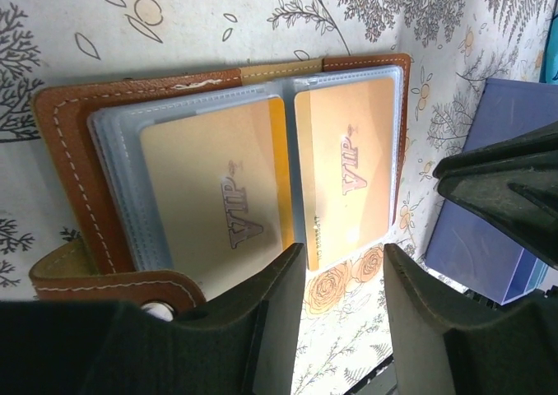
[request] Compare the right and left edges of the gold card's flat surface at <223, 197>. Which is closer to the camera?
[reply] left
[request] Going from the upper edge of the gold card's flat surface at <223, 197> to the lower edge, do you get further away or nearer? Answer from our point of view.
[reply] further away
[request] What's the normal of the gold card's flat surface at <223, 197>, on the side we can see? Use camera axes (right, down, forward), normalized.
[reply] [0.69, 0.27, -0.67]
